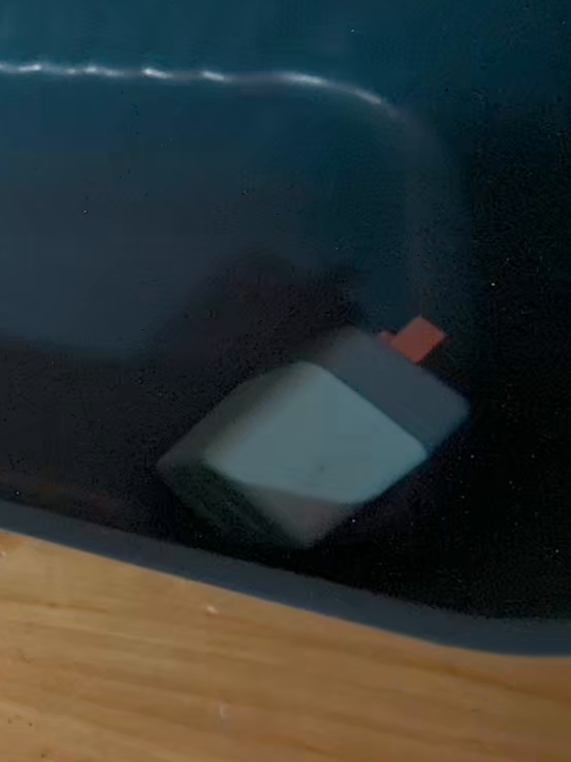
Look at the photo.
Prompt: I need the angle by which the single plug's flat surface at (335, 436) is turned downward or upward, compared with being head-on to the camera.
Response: 7 degrees up

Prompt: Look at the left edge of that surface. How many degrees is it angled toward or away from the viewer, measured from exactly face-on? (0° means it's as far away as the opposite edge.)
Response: 21 degrees toward

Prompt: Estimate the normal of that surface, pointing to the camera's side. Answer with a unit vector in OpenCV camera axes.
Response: (0.32, -0.17, -0.93)

